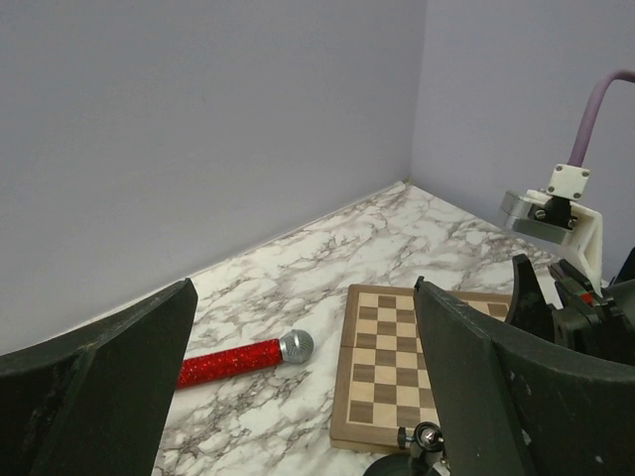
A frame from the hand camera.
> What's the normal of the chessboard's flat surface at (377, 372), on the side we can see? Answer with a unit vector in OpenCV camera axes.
x=-0.05, y=-0.80, z=-0.59
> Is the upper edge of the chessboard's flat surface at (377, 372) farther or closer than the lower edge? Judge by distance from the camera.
farther
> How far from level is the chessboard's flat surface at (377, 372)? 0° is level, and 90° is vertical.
0°
